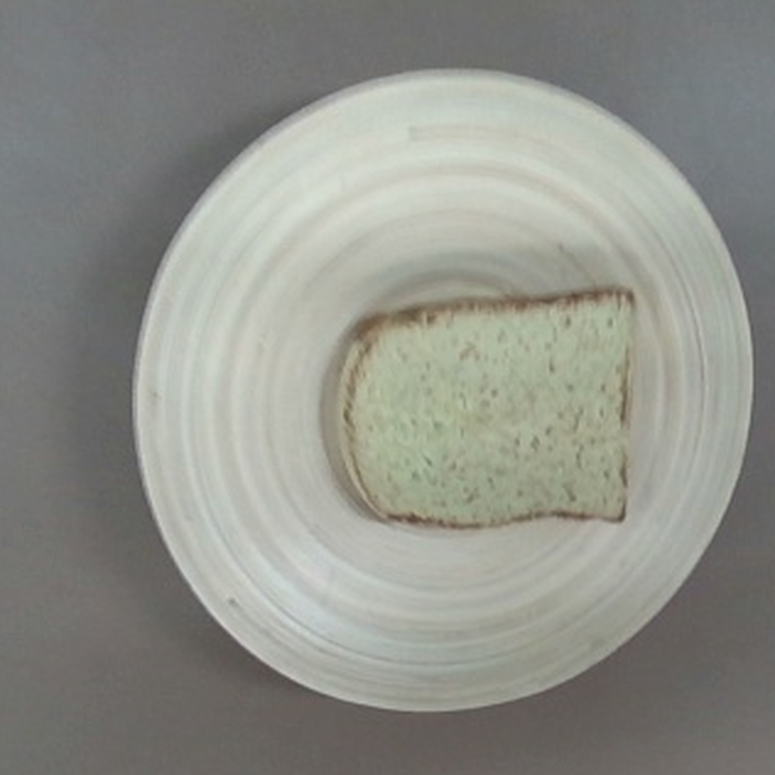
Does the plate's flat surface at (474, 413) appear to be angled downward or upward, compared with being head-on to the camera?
Downward.

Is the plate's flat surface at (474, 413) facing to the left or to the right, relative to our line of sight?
To the right.

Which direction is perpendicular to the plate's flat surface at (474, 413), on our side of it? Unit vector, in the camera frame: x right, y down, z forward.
x=0.15, y=0.16, z=-0.98

